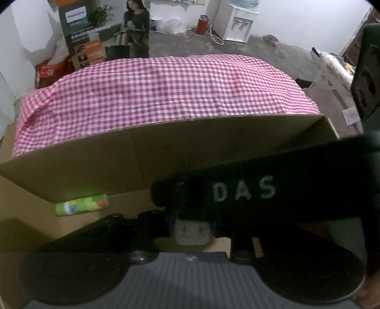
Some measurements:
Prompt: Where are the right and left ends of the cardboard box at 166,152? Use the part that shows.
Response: 334,125 and 2,190

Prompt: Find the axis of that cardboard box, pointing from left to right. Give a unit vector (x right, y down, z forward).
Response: (0.97, -0.19, 0.15)

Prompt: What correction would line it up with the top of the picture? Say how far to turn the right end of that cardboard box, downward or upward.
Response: Turn it 11° down.

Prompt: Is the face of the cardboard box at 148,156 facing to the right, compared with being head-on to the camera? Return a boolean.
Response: True

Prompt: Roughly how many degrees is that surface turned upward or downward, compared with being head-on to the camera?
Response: 59° down.

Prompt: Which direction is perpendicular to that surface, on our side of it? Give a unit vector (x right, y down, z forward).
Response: (0.25, 0.84, -0.48)

